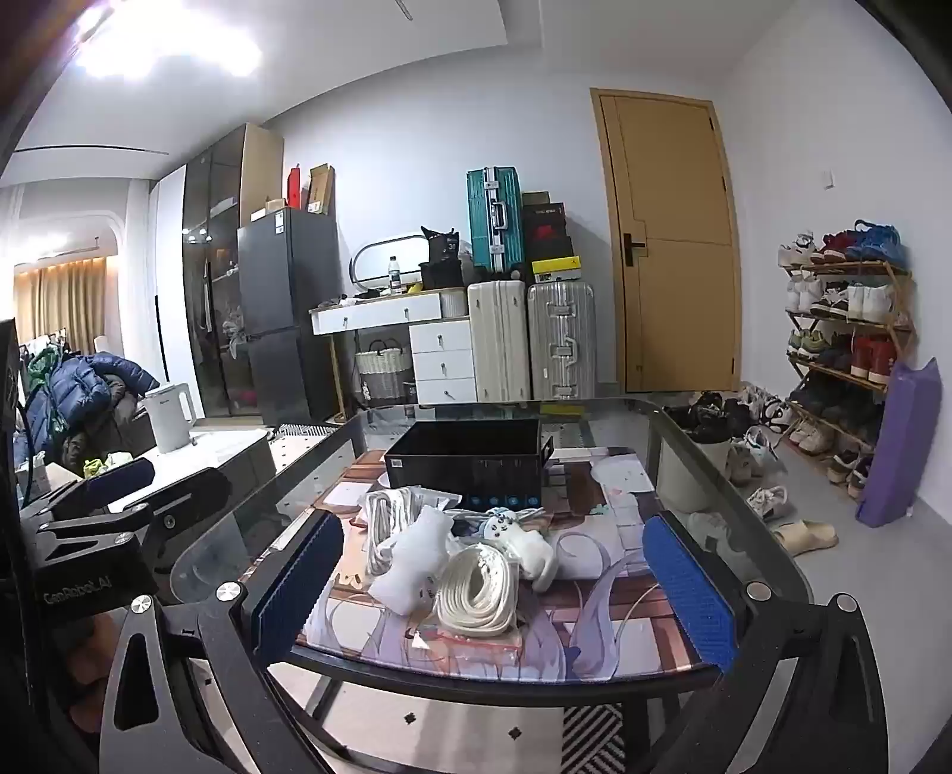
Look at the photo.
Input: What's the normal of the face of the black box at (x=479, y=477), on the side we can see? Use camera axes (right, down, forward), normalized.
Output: [-0.17, 0.23, -0.96]
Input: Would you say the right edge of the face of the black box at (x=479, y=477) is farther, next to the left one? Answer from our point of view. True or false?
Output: false
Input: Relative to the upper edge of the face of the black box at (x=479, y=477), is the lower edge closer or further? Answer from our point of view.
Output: further
